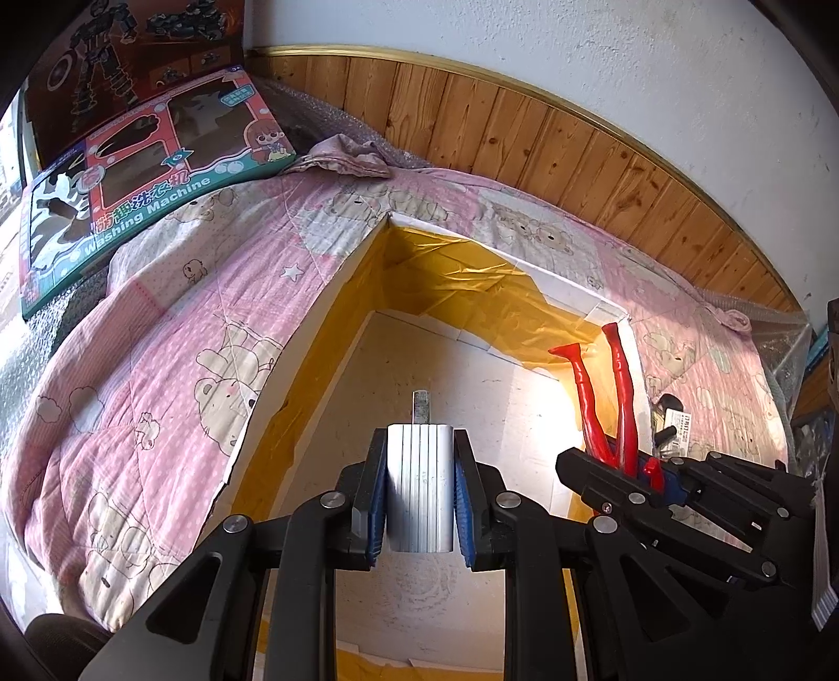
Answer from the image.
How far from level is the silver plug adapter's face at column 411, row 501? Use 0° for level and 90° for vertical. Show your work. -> Normal (right, down, forward): [0.01, -0.32, -0.95]
Up: [0.20, -0.58, -0.79]
Result: 21 degrees
